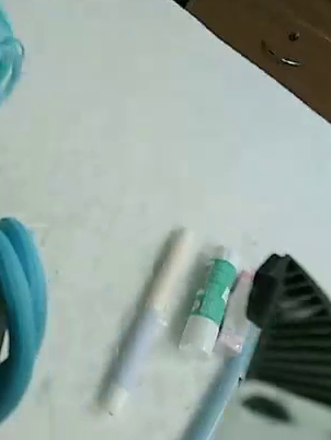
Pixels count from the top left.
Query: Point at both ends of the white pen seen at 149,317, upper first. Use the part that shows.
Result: 190,230 and 107,411
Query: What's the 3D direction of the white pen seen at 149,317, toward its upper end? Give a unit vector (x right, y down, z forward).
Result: x=0.36, y=-0.72, z=0.59
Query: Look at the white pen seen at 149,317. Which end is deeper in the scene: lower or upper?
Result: Upper
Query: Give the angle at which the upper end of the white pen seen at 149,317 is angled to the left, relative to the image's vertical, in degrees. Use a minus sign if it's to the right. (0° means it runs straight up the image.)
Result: -25
